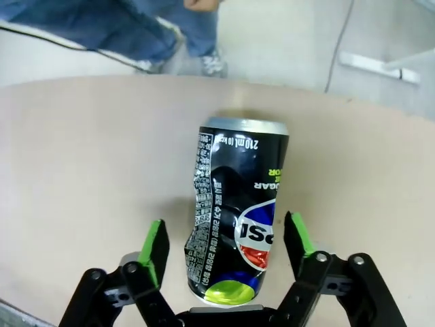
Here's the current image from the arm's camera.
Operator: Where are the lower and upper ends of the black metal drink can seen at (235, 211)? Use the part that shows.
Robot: (218, 305) and (248, 117)
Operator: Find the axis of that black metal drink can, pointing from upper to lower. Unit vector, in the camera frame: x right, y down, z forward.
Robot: (-0.13, 0.98, 0.17)
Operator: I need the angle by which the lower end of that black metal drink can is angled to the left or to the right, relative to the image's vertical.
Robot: To the left by 9 degrees.
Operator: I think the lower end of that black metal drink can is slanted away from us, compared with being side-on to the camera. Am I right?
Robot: Yes.
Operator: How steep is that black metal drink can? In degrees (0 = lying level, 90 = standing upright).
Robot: 0 degrees.
